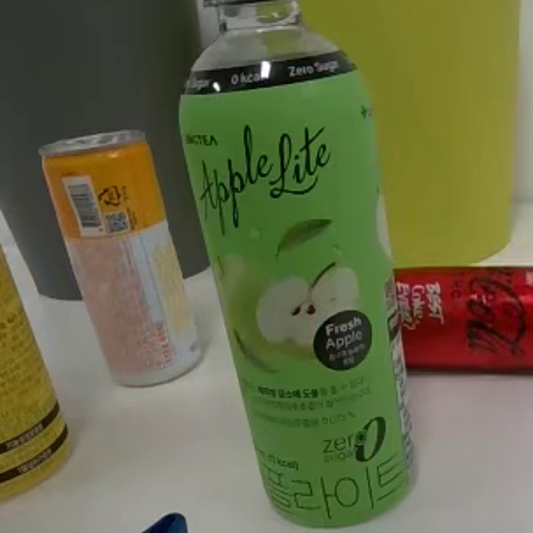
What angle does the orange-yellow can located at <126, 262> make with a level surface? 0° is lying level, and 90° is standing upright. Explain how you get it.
Ends: upper <93, 135>; lower <158, 382>
Axis, lower to upper (right, down, forward): (-0.15, -0.93, -0.32)
Up: (-0.17, -0.93, -0.31)
Result: 89°.
